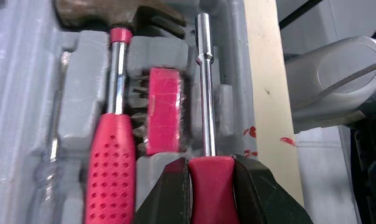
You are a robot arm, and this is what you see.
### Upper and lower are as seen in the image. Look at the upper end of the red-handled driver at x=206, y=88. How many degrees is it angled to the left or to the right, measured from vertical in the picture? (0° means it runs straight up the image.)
3° to the left.

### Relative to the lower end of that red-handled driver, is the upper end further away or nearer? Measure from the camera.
Further away.

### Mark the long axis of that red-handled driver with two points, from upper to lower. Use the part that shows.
x=202, y=12 and x=209, y=156

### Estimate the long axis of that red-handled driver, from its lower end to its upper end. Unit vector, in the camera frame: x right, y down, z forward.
(-0.03, -0.94, 0.33)

